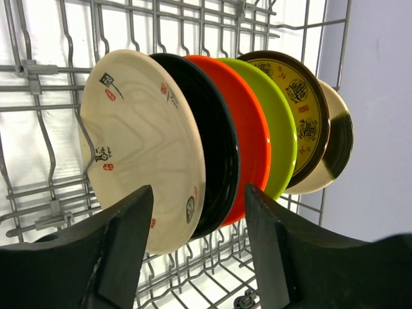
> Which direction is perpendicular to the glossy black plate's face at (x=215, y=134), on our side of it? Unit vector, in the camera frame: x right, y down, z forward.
(-0.57, 0.14, -0.81)
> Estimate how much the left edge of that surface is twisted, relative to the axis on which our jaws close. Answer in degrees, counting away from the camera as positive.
34
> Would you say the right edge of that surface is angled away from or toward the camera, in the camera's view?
toward the camera
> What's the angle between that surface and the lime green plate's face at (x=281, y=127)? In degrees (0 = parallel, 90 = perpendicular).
4 degrees
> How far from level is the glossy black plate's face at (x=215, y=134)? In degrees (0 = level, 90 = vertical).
74 degrees
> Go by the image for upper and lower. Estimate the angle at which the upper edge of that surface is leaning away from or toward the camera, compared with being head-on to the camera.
toward the camera by 5 degrees
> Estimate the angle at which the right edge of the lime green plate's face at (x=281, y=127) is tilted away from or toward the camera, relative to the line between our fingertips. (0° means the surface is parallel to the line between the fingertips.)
toward the camera by 38 degrees
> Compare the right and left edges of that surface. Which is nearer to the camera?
the right edge
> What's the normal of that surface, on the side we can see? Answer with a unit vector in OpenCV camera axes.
(-0.62, 0.17, -0.77)
